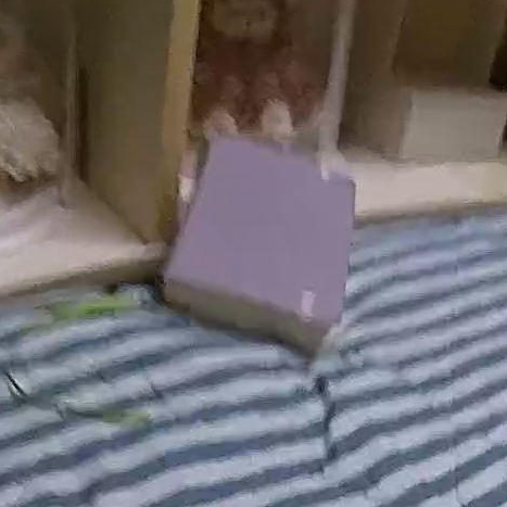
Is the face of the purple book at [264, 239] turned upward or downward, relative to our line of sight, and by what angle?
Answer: Upward by 43 degrees
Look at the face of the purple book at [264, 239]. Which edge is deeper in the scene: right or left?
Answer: The right edge
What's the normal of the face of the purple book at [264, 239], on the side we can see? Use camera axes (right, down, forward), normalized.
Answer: x=0.26, y=-0.64, z=-0.72
